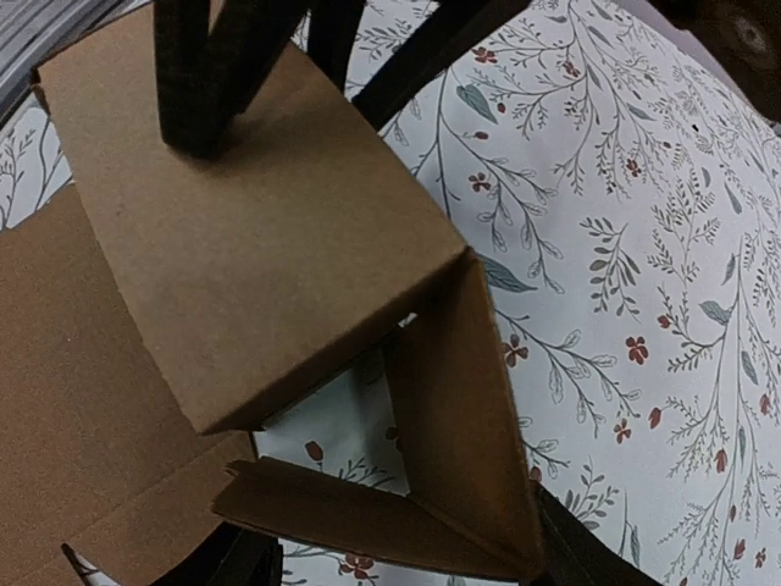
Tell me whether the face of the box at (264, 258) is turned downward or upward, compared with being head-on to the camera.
Up
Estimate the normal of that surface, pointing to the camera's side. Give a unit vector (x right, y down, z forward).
x=0.12, y=-0.22, z=-0.97
